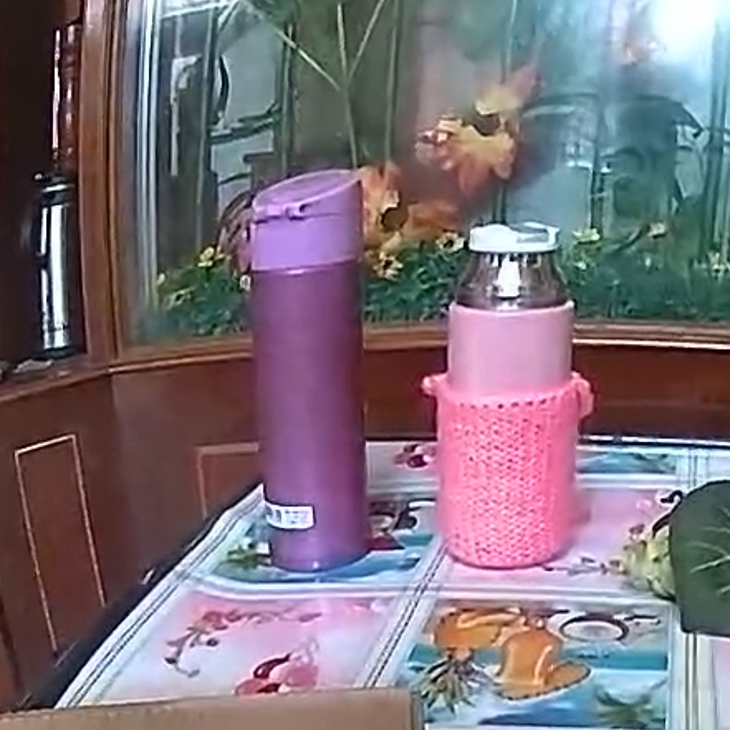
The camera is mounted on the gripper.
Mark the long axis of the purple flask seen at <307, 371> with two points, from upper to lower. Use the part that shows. <300, 174> and <326, 569>
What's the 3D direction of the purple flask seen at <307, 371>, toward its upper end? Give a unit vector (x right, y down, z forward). x=-0.08, y=-0.98, z=-0.18
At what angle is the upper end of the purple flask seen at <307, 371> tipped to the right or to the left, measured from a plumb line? to the left by 2 degrees
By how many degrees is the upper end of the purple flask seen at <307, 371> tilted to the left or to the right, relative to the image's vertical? to the left by 4 degrees
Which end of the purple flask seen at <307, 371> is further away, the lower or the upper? the lower end
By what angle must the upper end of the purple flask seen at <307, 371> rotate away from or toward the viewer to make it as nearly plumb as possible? turn it toward the viewer by 1 degree
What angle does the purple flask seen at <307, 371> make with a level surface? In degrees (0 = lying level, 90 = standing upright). 88 degrees
